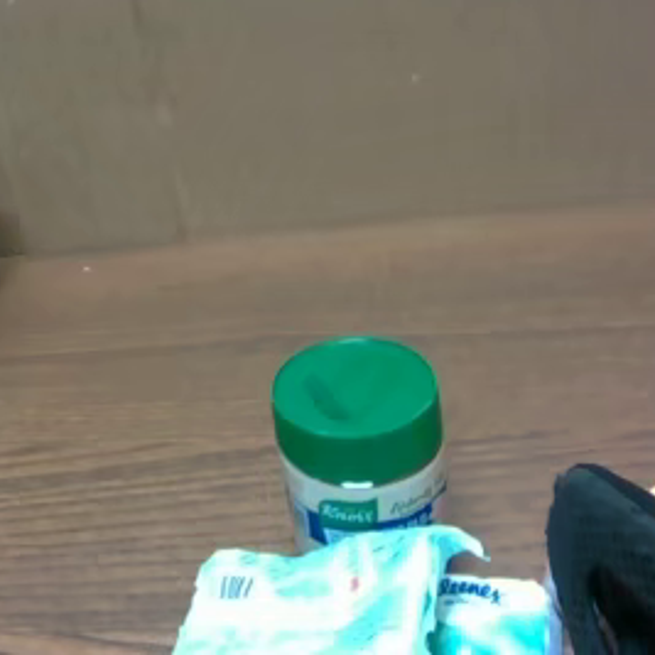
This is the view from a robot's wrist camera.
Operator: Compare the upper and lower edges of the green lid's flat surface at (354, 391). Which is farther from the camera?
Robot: upper
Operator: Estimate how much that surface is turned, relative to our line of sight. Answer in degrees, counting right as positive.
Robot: -8
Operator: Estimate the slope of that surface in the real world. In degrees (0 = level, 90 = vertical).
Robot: 3 degrees
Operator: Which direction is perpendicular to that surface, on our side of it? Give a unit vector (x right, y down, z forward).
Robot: [-0.12, -0.81, -0.57]
